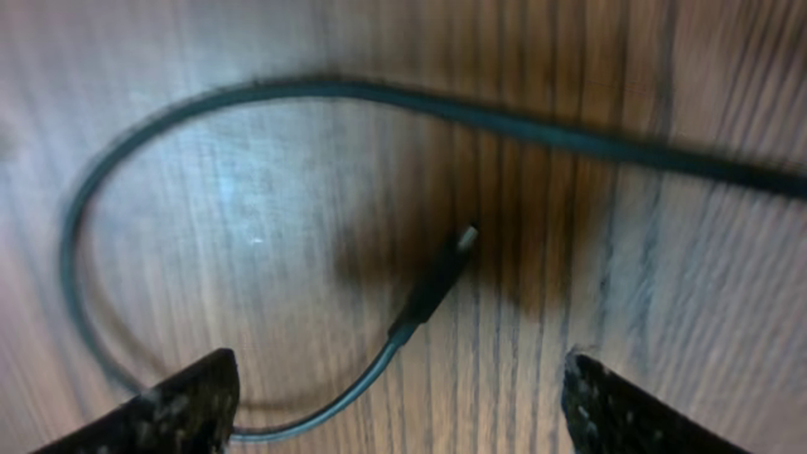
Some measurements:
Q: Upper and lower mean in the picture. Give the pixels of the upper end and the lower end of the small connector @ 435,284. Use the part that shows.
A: 474,227 and 394,342
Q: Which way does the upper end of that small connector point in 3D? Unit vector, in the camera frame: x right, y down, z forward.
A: [0.48, -0.79, -0.39]
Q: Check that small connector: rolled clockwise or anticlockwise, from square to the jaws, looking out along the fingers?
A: Clockwise.
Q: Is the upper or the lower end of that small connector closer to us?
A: The upper end.
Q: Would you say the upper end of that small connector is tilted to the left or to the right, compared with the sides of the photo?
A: To the right.
